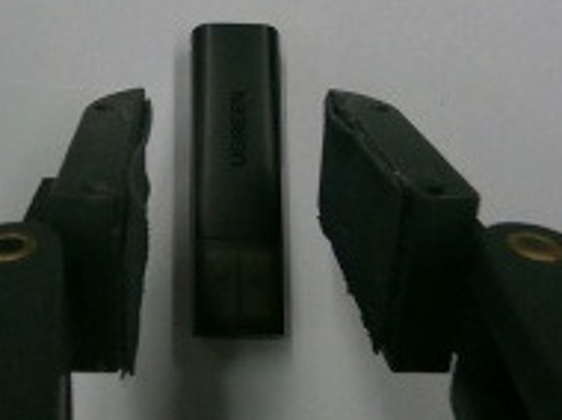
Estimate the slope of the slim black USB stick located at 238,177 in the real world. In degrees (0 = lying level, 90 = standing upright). 2 degrees
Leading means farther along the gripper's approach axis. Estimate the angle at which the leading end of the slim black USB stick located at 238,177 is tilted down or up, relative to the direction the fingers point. up by 48 degrees
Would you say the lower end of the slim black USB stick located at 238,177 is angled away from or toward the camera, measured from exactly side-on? toward
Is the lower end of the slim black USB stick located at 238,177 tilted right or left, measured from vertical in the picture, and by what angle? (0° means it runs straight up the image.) right by 2 degrees
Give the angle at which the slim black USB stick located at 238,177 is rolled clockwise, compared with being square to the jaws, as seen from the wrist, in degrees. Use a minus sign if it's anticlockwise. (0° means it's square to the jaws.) 0
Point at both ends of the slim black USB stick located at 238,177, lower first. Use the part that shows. 243,338 and 233,24
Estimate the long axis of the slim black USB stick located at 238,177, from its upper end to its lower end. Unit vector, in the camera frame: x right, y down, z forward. (0.05, 0.96, -0.27)
